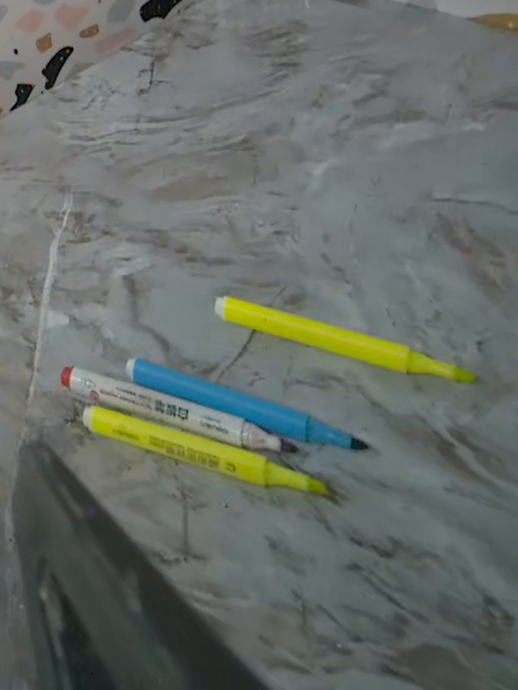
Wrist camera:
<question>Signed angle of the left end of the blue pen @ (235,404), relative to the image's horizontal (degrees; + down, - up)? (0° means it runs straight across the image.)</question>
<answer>-19</answer>
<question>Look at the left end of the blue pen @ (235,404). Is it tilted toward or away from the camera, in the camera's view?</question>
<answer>Away</answer>
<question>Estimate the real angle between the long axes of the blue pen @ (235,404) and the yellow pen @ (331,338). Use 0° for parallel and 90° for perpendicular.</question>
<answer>3°</answer>
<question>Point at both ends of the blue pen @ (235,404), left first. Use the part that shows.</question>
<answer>(126,366) and (367,449)</answer>
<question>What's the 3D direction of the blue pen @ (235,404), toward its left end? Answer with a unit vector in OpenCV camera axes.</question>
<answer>(-0.97, -0.20, 0.14)</answer>
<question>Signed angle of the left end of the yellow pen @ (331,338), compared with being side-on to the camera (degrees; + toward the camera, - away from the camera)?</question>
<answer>-6</answer>
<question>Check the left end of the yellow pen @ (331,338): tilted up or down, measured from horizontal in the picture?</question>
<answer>Up</answer>
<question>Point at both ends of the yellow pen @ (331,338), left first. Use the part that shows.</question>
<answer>(214,305) and (475,379)</answer>
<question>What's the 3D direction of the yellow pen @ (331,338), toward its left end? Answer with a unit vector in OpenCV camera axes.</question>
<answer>(-0.96, -0.23, 0.17)</answer>
